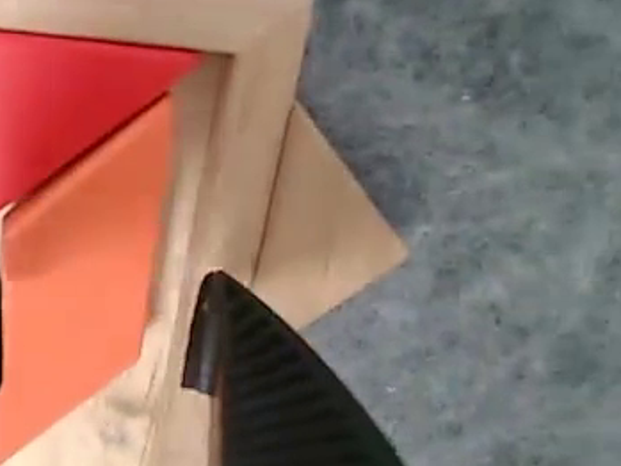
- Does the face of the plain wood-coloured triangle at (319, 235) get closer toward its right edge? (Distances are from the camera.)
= No.
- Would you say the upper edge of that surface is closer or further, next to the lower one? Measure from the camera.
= Closer.
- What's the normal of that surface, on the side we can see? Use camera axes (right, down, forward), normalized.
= x=0.19, y=0.44, z=-0.88
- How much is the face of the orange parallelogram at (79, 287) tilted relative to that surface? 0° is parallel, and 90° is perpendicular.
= 5°.
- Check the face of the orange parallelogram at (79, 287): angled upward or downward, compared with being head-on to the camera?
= Down.
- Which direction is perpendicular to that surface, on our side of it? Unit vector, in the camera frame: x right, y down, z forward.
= x=0.27, y=0.47, z=-0.84
